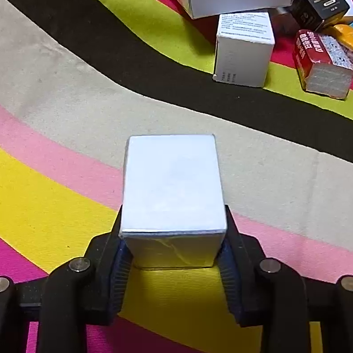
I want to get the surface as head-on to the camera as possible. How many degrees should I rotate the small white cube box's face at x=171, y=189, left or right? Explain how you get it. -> Normal (right, down, forward): [0.01, -0.48, -0.88]
Result: 0 degrees
